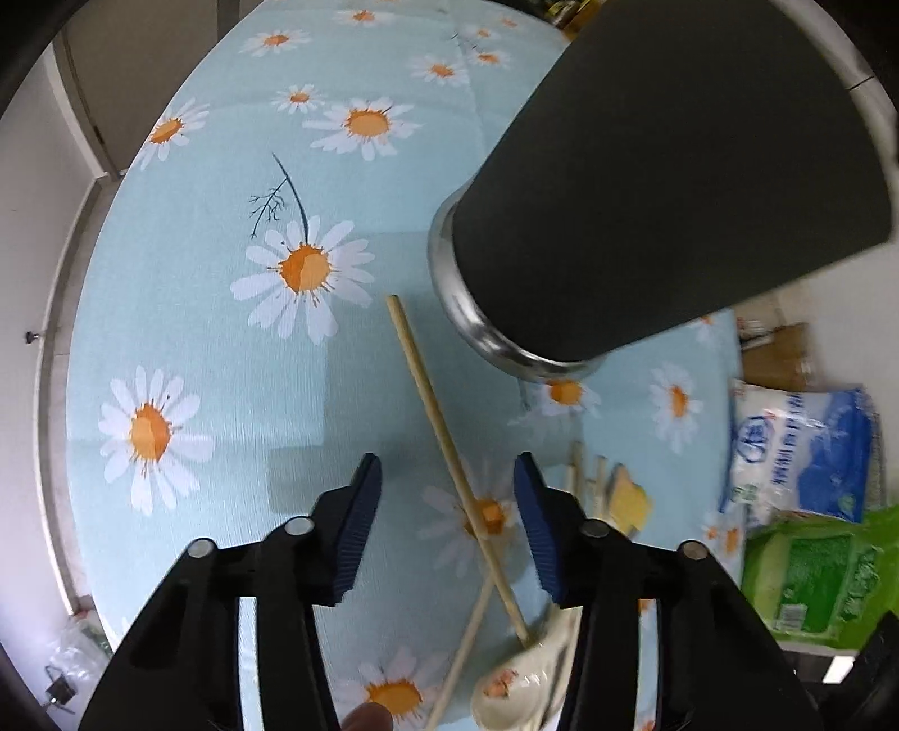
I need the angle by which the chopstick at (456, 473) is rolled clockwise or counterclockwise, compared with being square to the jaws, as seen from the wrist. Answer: counterclockwise by 22 degrees
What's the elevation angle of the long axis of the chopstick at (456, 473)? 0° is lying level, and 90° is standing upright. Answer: 1 degree
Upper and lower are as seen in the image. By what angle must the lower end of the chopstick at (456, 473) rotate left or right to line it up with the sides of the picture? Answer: turn it left by 21 degrees
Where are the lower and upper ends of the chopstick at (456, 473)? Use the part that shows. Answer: (528, 645) and (390, 294)
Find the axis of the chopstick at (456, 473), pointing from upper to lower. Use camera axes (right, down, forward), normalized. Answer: [0.35, 0.93, -0.08]
